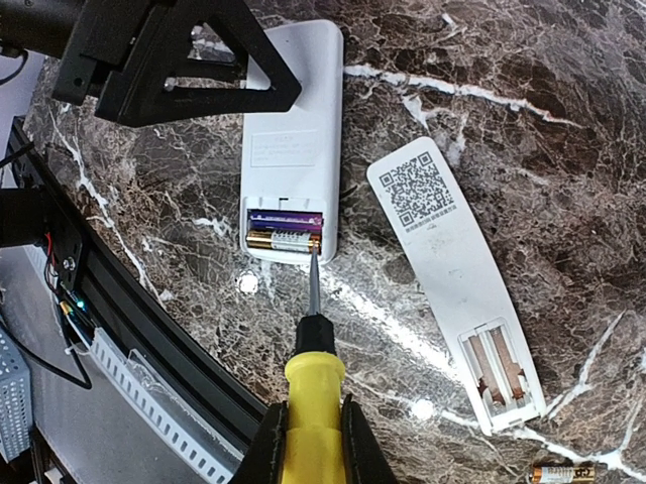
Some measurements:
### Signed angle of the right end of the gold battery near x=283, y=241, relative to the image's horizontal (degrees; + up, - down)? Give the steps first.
Ends: right x=320, y=244; left x=246, y=237
Result: -5

